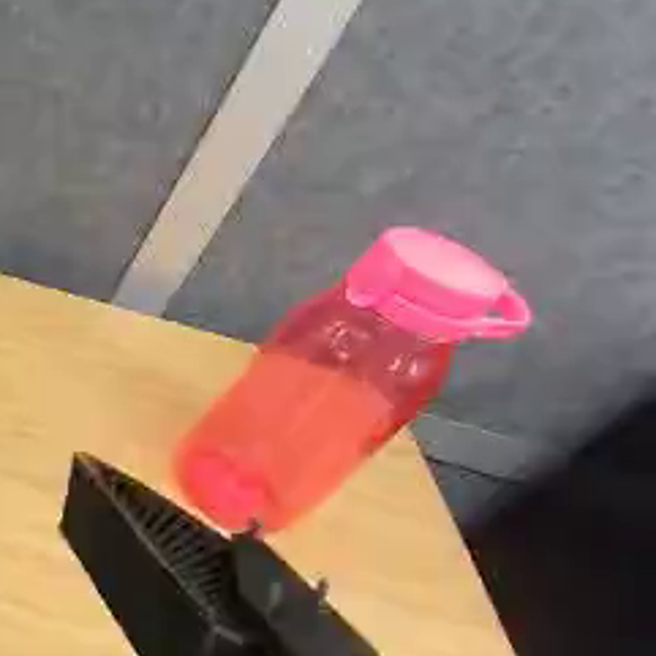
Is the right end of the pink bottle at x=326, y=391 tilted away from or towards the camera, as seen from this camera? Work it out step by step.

Ends: right x=468, y=249; left x=202, y=512
Axis, left to right (right, down, forward): [0.55, -0.73, -0.40]
Result: Towards the camera

